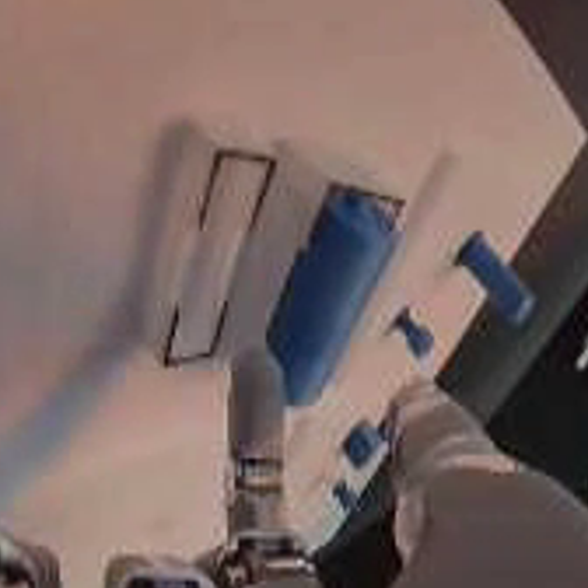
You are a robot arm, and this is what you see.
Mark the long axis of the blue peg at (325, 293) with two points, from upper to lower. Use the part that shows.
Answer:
(370, 186) and (282, 400)
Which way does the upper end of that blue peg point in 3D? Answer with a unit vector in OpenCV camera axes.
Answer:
(0.37, -0.81, -0.45)
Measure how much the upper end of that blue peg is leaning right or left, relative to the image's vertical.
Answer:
22 deg right
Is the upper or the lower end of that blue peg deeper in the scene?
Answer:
lower
